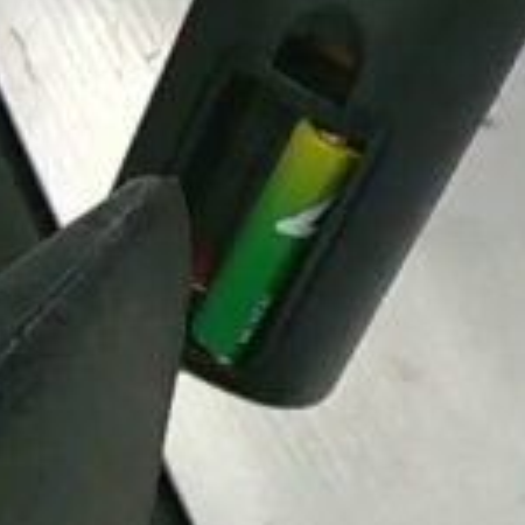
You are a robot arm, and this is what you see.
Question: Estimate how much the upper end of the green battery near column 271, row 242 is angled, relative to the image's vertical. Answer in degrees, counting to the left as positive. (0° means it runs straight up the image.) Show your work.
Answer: Ends: upper column 330, row 133; lower column 210, row 354
Result: -29

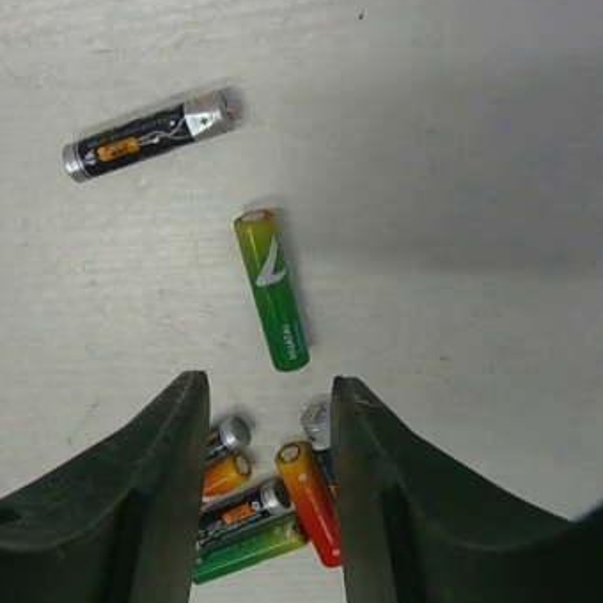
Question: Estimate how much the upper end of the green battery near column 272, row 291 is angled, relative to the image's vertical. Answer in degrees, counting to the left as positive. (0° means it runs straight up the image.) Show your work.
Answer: Ends: upper column 251, row 211; lower column 292, row 370
Result: 14

